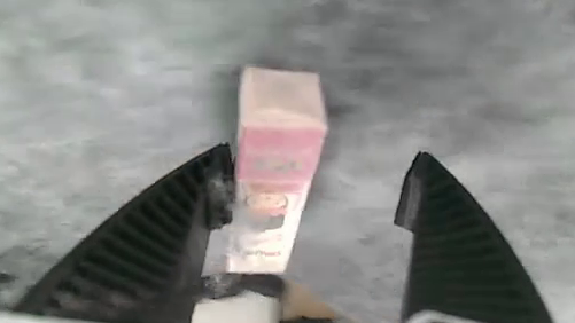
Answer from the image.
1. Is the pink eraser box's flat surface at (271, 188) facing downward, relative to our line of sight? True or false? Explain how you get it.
Normal (right, down, forward): (0.02, 0.79, -0.61)
Result: true
